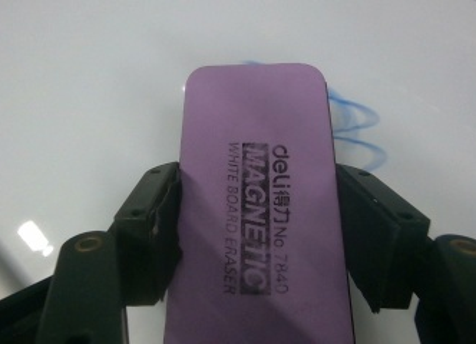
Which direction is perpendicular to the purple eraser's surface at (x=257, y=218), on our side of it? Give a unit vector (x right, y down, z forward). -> x=-0.03, y=-0.27, z=-0.96
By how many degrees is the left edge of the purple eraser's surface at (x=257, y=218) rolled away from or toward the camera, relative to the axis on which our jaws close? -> 5° away from the camera
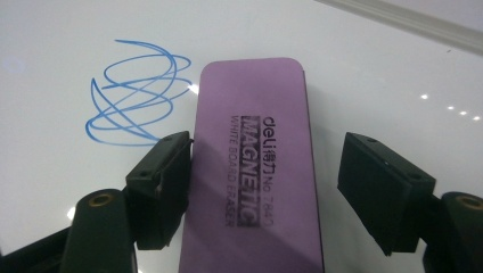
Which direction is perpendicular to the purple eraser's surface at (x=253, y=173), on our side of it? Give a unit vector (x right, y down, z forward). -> x=-0.14, y=-0.38, z=-0.91
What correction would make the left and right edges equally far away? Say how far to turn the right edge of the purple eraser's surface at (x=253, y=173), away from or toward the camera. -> turn it 6° away from the camera
